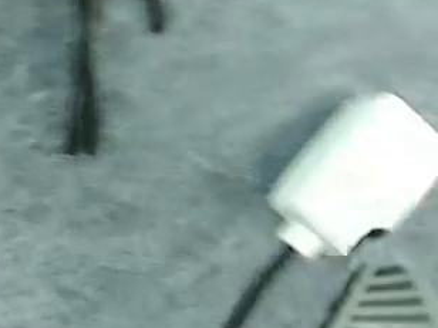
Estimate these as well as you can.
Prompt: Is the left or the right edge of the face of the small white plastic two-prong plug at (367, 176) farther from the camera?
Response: Right

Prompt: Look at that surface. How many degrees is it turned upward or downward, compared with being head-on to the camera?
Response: Up by 1°

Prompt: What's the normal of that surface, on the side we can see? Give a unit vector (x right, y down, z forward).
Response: (0.30, -0.03, -0.95)

